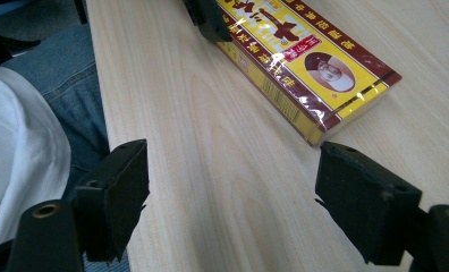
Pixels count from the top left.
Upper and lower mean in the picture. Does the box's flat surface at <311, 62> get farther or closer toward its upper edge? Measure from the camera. Farther.
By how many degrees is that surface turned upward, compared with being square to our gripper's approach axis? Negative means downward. 42
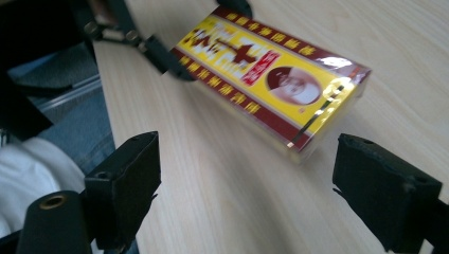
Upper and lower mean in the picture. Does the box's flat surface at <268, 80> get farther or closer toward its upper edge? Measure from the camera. Farther.
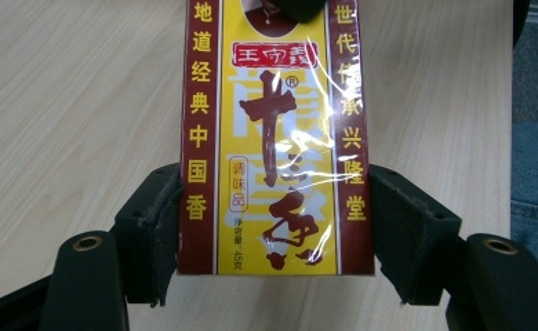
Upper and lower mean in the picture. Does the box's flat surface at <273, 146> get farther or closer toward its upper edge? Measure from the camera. Farther.
